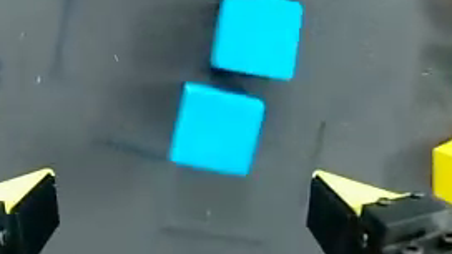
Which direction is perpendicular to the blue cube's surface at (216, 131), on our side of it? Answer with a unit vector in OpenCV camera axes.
(0.10, 0.18, -0.98)
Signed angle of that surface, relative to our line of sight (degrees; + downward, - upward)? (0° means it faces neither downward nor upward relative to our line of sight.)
11
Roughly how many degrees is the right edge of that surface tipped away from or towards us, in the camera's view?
4° away
